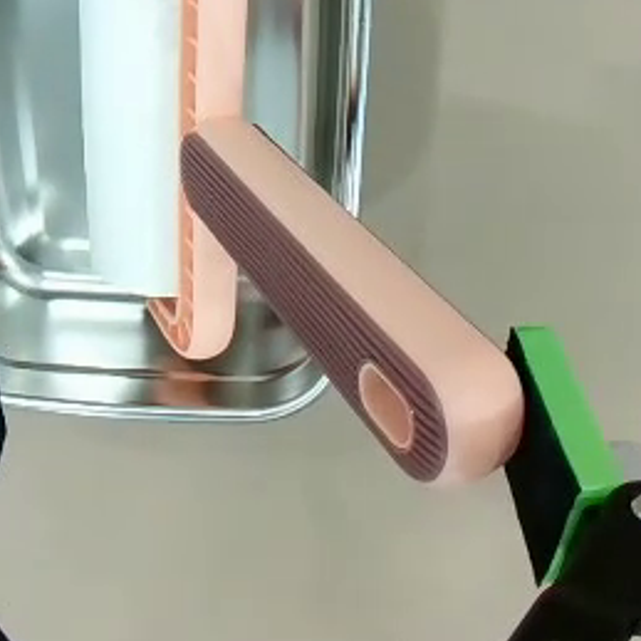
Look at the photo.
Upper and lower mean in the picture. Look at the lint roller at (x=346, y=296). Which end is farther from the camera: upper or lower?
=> the upper end
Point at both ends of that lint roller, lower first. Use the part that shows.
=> (x=506, y=459) and (x=189, y=132)
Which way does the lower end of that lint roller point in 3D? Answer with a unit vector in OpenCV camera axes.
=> (0.46, 0.53, -0.71)
